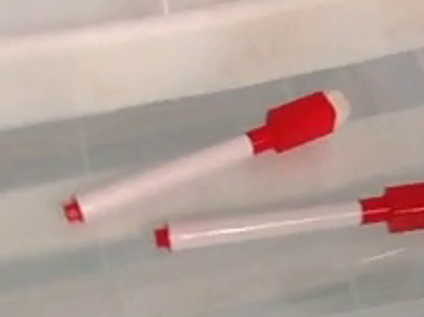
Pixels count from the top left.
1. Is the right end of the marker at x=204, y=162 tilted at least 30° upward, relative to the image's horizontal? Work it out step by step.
Ends: right x=348, y=104; left x=65, y=217
Result: no
